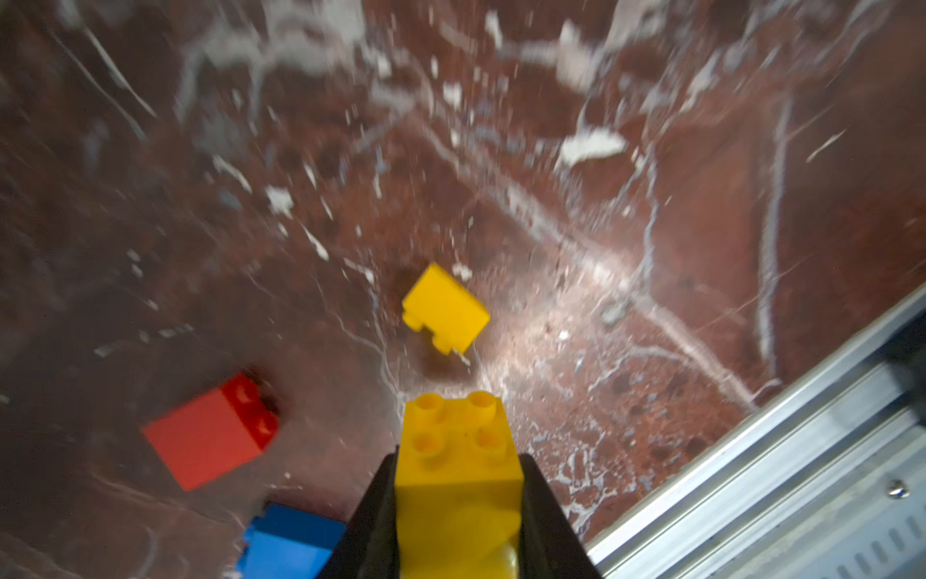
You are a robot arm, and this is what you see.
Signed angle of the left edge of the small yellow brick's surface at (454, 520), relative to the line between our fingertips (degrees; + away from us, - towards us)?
-1

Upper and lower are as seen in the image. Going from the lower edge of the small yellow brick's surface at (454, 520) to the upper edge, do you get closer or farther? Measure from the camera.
Closer.

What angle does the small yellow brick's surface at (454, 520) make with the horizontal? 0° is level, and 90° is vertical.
5°.

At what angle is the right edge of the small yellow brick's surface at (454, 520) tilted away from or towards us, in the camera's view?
1° away.

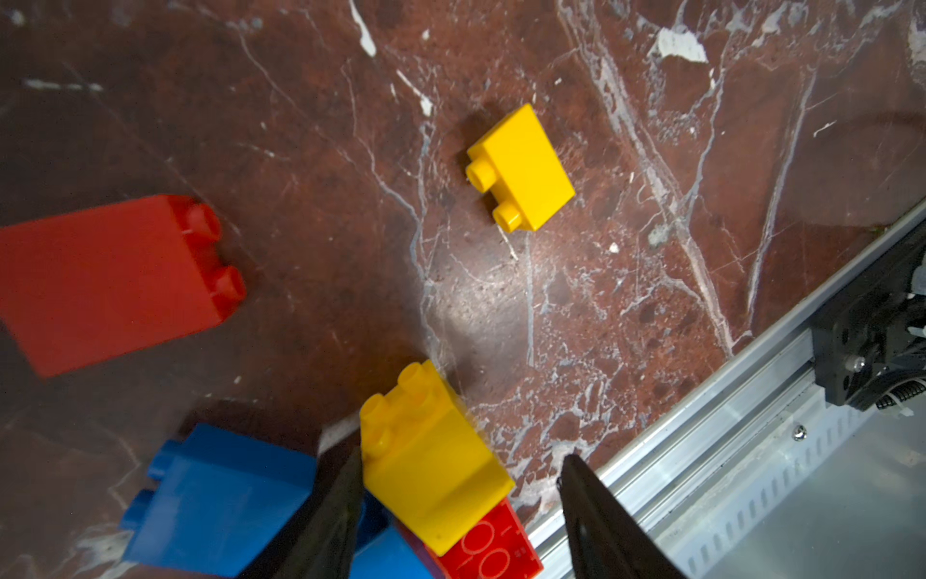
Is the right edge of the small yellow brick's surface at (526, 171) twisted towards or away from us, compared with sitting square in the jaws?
Away.

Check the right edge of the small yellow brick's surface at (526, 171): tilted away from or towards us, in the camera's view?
Away.

